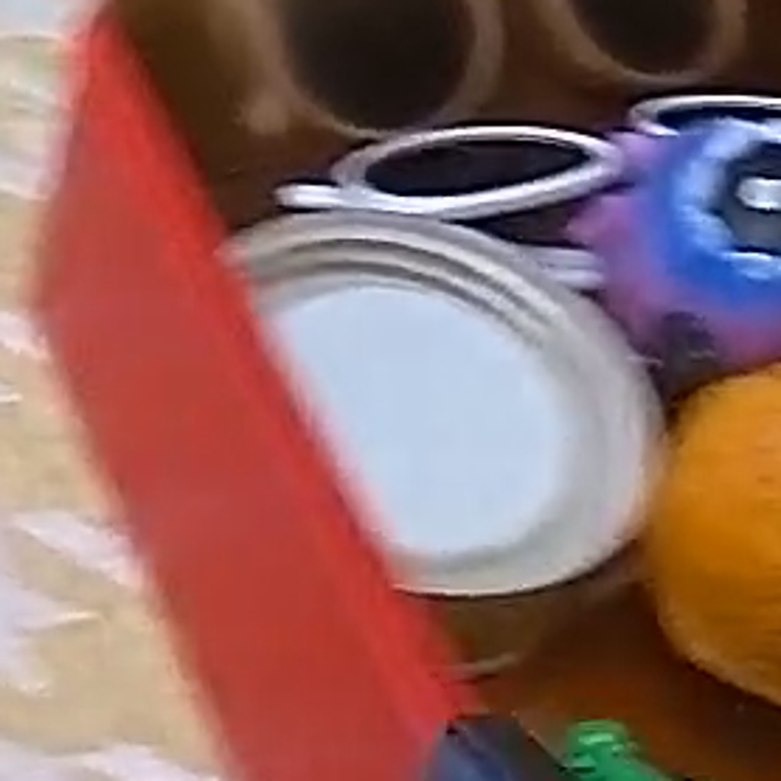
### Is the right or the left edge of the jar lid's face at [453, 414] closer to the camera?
The left edge.

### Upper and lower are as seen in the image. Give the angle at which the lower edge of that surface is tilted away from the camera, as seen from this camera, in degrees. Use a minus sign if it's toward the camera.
-40

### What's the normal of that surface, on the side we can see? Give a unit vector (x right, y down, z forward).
[0.25, -0.63, -0.73]

